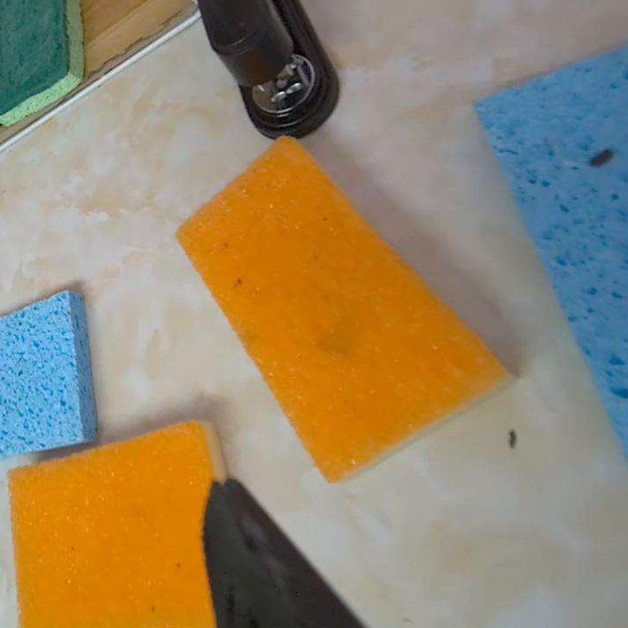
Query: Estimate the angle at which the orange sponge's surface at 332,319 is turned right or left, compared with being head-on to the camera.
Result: 17° left
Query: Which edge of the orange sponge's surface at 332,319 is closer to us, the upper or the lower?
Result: lower
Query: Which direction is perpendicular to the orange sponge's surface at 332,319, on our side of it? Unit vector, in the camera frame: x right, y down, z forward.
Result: x=-0.32, y=-0.17, z=-0.93
